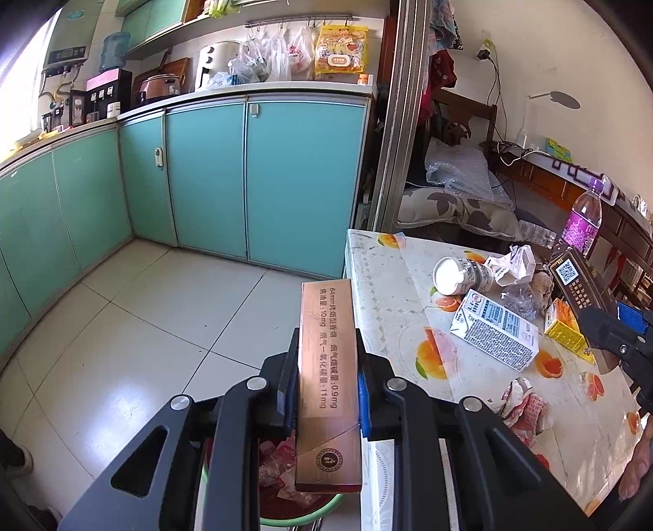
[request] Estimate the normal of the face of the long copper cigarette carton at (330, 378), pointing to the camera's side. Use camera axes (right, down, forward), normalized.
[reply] [-0.09, -0.64, -0.76]
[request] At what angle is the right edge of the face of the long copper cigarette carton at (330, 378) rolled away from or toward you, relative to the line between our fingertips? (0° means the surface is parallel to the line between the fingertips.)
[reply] 6° toward me
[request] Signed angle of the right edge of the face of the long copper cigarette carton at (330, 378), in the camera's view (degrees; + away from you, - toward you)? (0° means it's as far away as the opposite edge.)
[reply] -5
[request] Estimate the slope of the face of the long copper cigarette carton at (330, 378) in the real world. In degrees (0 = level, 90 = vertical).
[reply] 20°
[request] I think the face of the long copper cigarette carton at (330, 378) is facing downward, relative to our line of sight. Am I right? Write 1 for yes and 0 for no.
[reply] 0
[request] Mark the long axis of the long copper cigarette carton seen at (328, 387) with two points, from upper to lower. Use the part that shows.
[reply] (330, 279) and (326, 493)
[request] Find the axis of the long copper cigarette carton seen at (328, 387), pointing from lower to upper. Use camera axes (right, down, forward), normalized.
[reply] [0.02, -0.77, 0.64]
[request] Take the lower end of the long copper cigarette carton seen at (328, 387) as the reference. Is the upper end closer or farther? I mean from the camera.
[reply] farther
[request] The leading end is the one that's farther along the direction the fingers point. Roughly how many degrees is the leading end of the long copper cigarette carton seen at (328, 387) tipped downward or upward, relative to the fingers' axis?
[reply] 37° upward
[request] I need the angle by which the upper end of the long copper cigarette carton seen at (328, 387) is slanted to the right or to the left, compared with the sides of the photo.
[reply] 1° to the right
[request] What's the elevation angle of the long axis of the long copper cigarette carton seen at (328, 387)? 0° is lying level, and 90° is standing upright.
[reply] 16°
